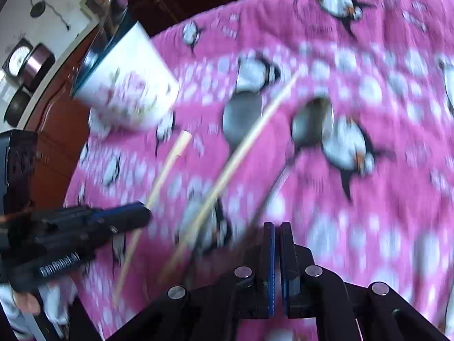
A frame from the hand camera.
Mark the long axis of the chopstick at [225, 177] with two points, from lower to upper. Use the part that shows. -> [160, 287] and [298, 71]
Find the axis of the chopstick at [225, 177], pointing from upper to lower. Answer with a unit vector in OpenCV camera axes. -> [-0.55, 0.84, -0.07]
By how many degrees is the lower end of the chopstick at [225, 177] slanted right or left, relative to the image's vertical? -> 33 degrees left
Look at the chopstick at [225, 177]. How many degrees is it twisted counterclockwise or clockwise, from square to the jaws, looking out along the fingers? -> 34 degrees clockwise
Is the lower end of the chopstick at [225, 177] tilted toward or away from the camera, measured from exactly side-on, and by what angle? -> 3 degrees toward
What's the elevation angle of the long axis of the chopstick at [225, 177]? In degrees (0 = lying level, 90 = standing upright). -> 1 degree
